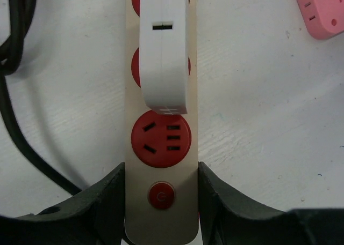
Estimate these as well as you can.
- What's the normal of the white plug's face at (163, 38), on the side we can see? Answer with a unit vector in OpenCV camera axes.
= [0.00, -0.05, -1.00]
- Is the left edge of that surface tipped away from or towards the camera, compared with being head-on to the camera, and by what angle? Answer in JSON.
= {"direction": "away", "degrees": 3}
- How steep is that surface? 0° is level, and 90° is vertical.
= 12°.
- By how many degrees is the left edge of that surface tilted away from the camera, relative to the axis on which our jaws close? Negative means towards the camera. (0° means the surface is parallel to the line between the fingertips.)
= 0
